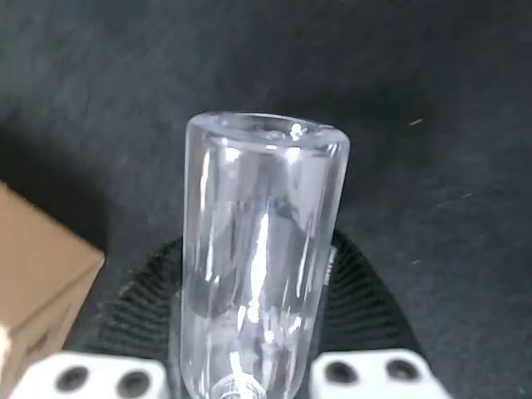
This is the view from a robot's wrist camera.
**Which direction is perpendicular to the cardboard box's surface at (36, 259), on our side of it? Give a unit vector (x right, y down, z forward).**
(0.52, -0.78, -0.35)

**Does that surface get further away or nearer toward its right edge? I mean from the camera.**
further away

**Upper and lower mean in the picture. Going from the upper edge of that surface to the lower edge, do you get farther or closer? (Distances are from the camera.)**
closer

